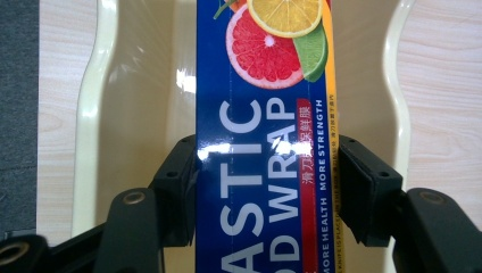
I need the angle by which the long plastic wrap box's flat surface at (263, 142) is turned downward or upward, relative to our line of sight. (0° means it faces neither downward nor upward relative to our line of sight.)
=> 6° upward
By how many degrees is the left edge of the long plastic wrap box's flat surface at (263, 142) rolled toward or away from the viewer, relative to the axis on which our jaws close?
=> 2° toward the viewer
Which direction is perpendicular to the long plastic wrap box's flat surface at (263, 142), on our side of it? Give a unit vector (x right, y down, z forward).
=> [0.04, -0.13, -0.99]
